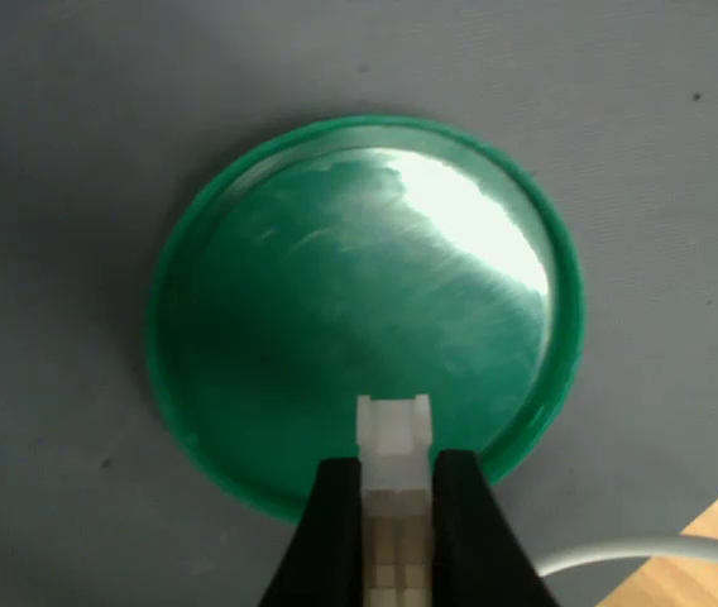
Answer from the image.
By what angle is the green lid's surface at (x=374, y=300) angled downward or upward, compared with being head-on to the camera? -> 18 degrees down
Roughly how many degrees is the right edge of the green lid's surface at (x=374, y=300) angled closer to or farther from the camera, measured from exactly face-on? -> 6 degrees farther
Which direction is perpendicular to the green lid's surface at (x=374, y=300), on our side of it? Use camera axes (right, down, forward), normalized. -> (0.08, 0.31, -0.95)
